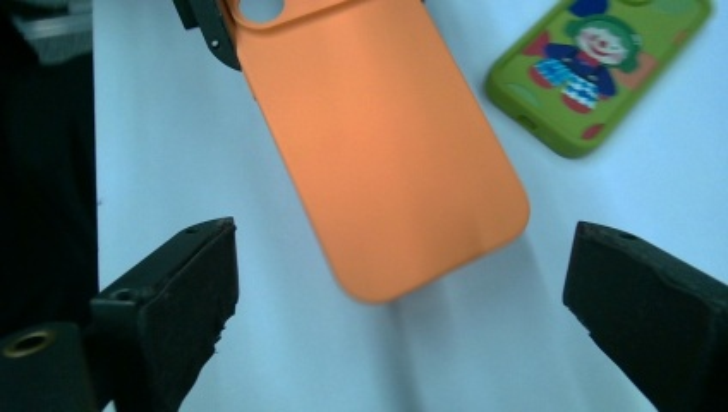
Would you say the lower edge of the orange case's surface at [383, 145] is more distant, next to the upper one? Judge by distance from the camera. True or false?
false

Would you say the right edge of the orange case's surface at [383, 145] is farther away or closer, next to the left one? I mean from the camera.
farther away

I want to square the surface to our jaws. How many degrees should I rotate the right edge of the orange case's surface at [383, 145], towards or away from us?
turn it towards us by 6°

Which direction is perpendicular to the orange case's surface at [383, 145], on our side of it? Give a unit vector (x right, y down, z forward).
(0.10, -0.26, -0.96)

